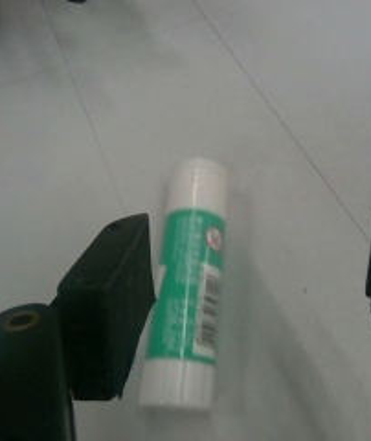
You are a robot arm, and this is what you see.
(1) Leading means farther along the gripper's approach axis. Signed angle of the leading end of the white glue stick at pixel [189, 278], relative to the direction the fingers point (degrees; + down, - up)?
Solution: -44
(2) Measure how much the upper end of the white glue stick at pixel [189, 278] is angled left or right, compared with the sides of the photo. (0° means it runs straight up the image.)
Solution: Right by 7 degrees
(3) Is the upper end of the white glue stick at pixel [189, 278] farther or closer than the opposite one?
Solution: Farther
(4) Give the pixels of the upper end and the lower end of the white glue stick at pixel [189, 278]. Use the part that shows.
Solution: [203, 159] and [173, 407]
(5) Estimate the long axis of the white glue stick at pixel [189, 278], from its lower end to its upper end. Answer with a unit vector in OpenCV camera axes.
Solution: (0.12, -0.88, 0.46)
